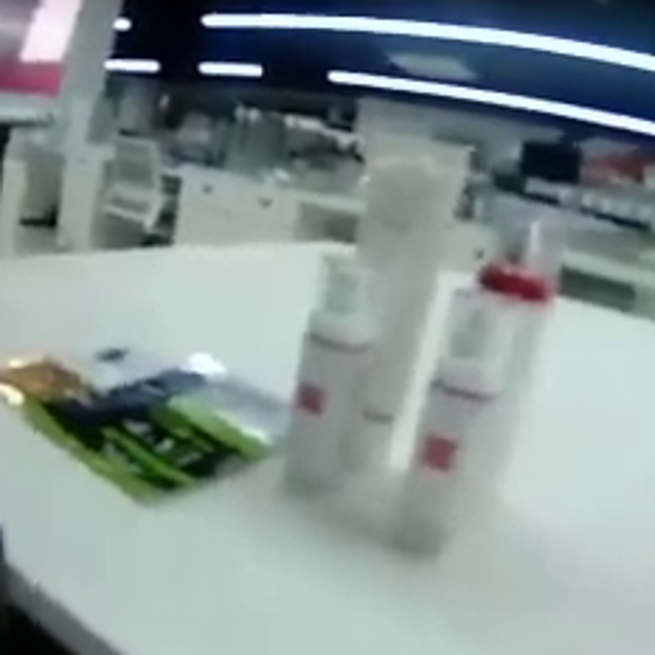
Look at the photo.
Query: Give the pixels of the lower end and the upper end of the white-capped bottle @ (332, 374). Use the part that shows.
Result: (310, 492) and (353, 255)
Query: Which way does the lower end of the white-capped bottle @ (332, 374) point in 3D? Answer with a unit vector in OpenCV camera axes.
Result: [-0.17, 0.96, 0.21]
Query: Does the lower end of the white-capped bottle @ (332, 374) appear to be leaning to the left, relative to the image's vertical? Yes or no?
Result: yes
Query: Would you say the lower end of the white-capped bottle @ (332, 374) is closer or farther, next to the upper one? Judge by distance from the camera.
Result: farther
